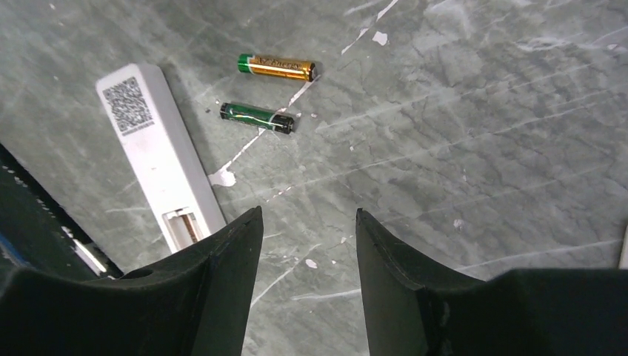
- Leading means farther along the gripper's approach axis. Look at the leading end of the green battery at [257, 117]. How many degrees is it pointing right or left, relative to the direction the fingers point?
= 73° left
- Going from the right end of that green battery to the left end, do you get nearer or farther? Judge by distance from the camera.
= farther
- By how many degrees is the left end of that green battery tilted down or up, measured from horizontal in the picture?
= 14° up
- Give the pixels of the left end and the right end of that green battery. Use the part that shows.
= [220, 108] and [293, 126]
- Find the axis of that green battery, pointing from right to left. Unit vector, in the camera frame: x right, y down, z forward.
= (-0.95, -0.25, 0.16)
